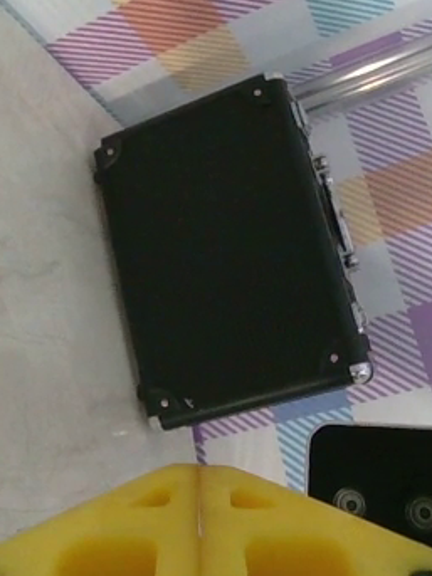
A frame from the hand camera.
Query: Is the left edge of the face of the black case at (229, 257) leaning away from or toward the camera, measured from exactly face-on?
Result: away from the camera
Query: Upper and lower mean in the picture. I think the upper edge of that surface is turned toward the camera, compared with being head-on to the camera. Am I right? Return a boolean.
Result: false
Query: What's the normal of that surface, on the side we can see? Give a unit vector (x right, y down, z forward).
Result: [-0.36, -0.12, -0.93]
